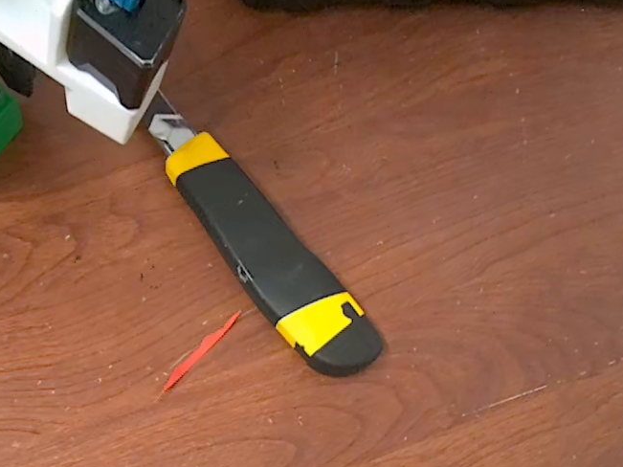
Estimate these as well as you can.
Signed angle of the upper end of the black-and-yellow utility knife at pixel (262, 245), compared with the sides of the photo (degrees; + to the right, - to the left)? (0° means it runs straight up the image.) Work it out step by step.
Ends: upper (149, 102); lower (361, 372)
Result: -38
